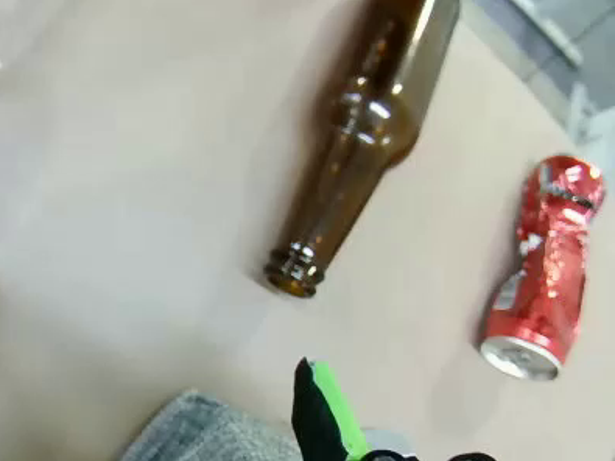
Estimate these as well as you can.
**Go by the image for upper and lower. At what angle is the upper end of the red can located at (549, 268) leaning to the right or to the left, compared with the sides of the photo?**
Right by 11 deg

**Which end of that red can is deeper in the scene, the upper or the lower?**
Upper

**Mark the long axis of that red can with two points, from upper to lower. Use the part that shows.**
(564, 155) and (522, 378)

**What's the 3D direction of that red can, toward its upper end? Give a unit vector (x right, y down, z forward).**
(0.34, -0.87, 0.37)

